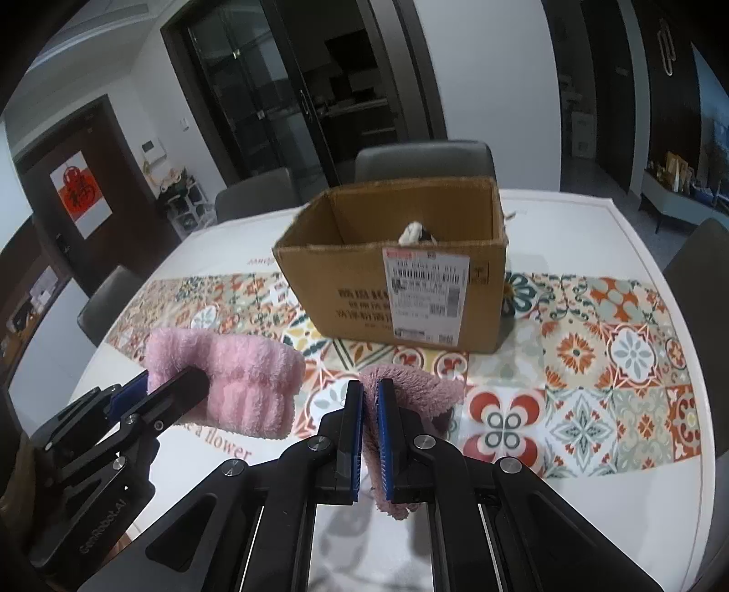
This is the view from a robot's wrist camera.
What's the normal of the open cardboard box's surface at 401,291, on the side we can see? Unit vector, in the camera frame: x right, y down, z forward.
x=-0.31, y=0.71, z=-0.63
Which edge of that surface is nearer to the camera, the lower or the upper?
upper
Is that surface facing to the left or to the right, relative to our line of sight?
left
